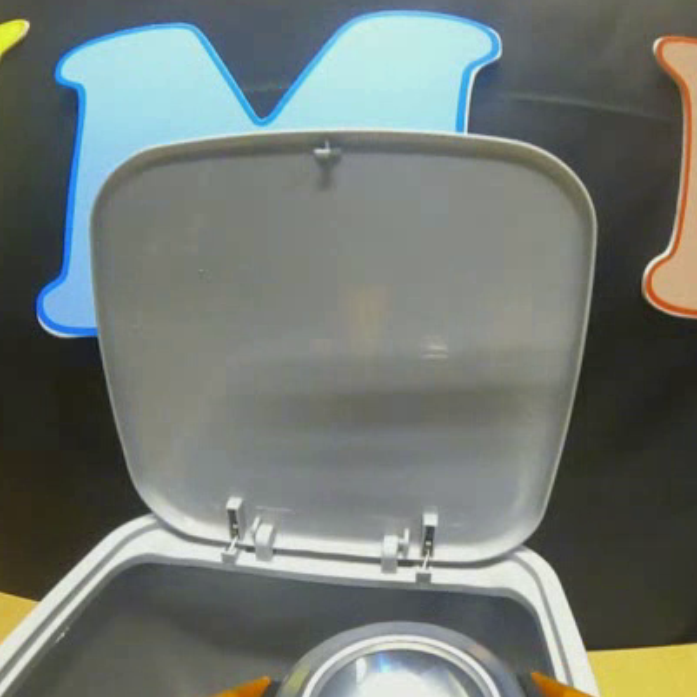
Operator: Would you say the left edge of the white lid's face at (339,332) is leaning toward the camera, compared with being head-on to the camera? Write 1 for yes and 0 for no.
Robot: 0
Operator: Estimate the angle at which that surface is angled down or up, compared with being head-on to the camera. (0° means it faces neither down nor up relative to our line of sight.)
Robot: 15 degrees down
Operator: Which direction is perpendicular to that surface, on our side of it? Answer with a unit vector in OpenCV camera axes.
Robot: (-0.15, 0.29, -0.94)
